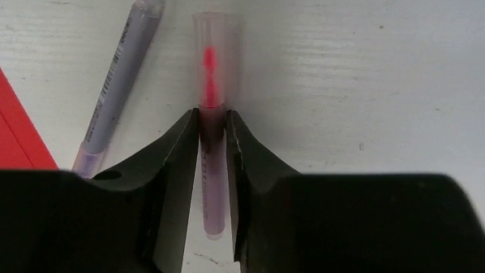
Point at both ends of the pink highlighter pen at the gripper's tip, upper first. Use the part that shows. <208, 12> and <214, 239>
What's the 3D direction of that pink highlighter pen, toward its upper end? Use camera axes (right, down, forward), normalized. (0.02, -0.85, -0.53)
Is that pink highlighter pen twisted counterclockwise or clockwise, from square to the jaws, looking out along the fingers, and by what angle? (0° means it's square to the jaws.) 1 degree counterclockwise
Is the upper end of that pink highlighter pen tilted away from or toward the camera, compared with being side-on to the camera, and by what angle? 33 degrees toward
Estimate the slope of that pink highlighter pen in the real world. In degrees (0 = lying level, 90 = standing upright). 1 degree
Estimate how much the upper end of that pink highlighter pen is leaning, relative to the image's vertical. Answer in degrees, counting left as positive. 2
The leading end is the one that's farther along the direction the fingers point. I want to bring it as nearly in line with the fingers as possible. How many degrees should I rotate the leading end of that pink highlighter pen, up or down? Turn it 62 degrees down
